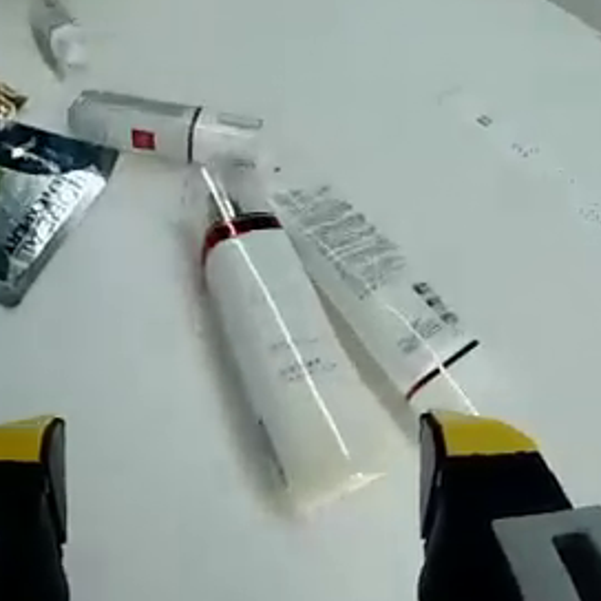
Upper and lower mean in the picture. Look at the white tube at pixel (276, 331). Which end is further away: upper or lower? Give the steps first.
Ends: upper (209, 166); lower (343, 495)
Axis, lower to upper (right, down, forward): x=-0.38, y=-0.83, z=0.41
Result: upper
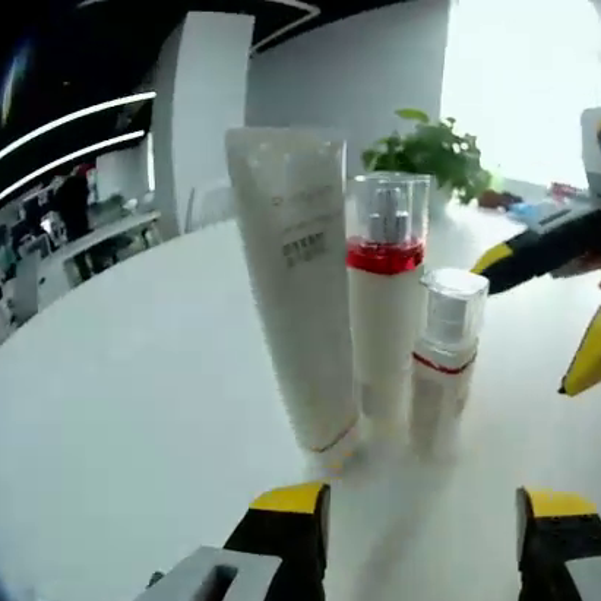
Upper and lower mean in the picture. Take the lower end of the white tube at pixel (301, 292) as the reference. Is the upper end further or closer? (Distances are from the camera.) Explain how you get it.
Ends: upper (289, 118); lower (338, 465)
Axis, lower to upper (right, down, forward): x=-0.15, y=-0.91, z=-0.38
Result: closer
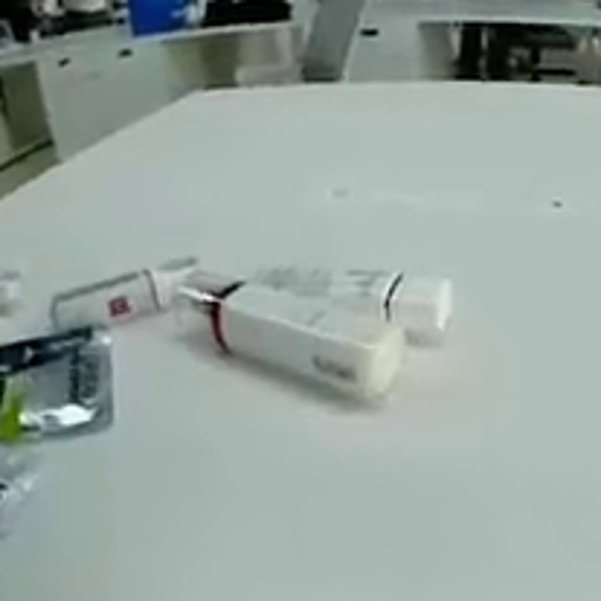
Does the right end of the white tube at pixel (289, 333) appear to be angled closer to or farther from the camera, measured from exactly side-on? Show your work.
Ends: right (397, 375); left (182, 290)
Axis, left to right (right, down, forward): x=0.79, y=0.28, z=-0.55
Result: closer
